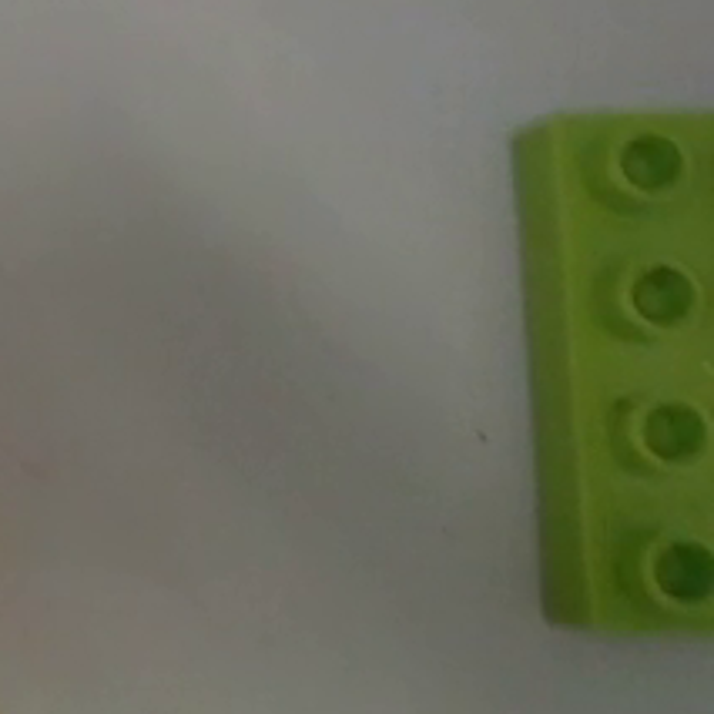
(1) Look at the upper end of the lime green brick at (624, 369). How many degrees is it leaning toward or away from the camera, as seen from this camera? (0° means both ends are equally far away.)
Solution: 6° away
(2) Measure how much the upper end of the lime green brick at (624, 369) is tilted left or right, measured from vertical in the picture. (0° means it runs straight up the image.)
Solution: 2° left
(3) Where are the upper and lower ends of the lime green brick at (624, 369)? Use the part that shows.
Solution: (613, 113) and (635, 631)
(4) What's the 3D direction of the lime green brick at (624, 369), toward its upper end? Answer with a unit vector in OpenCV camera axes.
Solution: [0.00, -0.99, 0.10]
